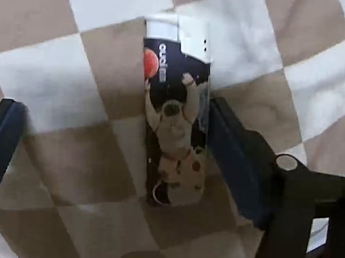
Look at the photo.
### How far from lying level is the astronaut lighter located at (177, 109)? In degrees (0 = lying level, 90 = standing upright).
2°

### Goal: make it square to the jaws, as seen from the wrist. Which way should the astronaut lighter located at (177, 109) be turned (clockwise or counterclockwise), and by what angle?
Turn it clockwise by 4°

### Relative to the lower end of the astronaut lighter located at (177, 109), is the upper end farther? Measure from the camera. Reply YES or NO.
NO

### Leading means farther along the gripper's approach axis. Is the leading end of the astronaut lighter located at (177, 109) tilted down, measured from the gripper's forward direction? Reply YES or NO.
NO

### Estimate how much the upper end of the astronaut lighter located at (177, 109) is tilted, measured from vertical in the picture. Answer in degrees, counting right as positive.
-1

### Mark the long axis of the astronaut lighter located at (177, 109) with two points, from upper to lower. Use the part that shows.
(172, 12) and (176, 205)

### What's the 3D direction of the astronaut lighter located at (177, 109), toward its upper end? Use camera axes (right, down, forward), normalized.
(-0.03, -0.95, -0.31)

